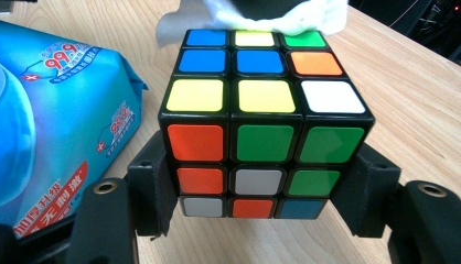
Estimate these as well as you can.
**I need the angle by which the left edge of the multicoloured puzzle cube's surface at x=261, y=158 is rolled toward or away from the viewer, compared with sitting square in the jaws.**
1° away from the viewer.

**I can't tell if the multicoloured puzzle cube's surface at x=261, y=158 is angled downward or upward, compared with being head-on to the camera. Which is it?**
Downward.

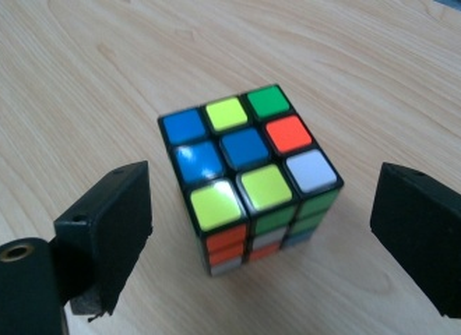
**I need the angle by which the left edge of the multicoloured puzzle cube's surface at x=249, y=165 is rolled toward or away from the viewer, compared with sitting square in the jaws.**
1° away from the viewer.

